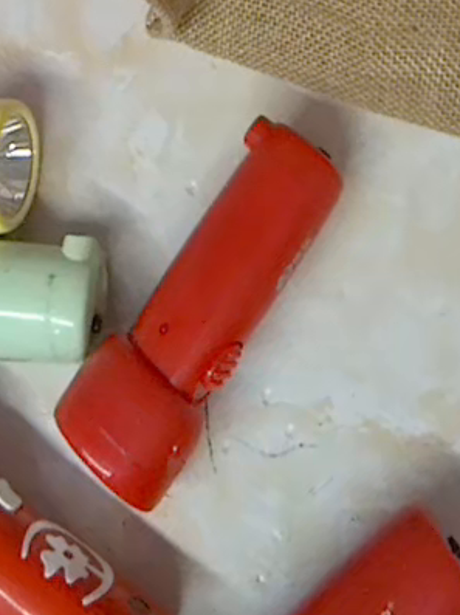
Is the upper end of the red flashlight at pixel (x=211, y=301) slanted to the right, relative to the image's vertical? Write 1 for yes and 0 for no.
1

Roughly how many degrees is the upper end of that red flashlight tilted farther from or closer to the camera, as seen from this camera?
1 deg farther

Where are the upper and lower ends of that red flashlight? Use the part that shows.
(x=312, y=145) and (x=97, y=476)

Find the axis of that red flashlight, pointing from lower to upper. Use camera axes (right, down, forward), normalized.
[0.60, -0.80, 0.02]

